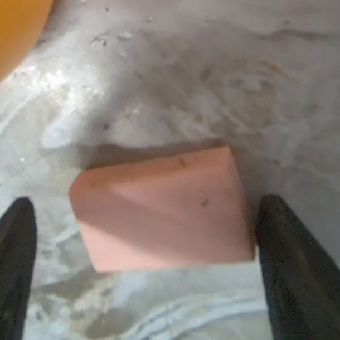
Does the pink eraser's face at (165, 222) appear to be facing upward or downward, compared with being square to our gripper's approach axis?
Up

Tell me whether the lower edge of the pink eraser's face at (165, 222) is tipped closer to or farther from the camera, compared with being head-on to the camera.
Farther

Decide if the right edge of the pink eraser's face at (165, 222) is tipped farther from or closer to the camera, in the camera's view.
Closer

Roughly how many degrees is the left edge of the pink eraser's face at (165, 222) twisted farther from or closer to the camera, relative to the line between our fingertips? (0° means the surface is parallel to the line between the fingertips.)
Farther by 10°

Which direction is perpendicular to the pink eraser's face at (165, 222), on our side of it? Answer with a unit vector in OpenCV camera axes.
(-0.14, 0.56, -0.82)

